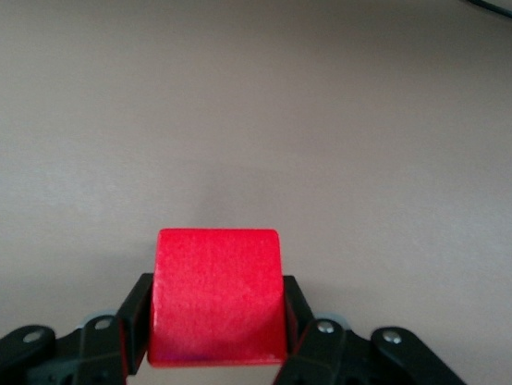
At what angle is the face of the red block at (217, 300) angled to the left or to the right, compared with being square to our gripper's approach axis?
6° to the right
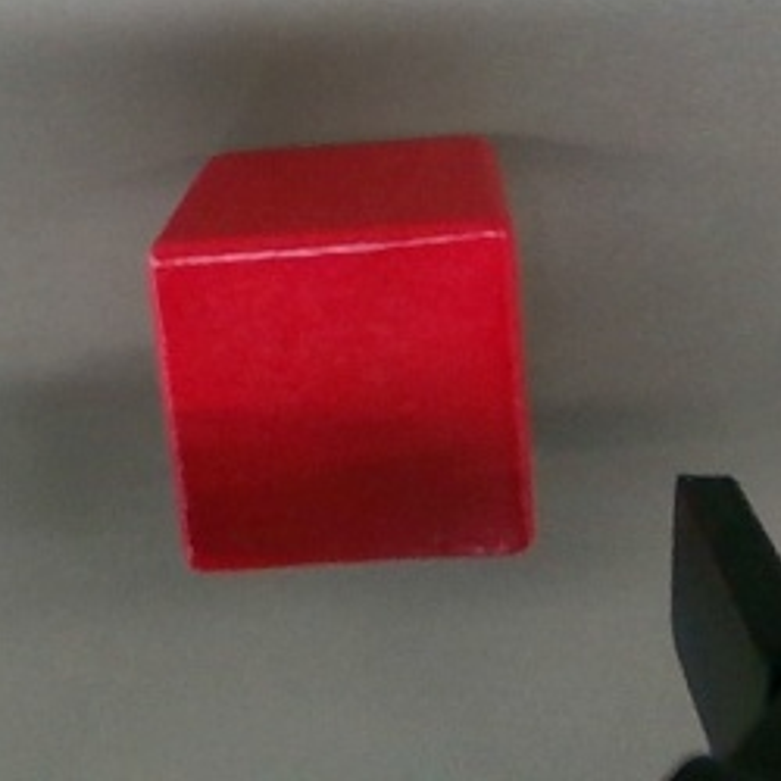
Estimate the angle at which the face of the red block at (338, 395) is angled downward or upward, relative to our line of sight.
24° downward
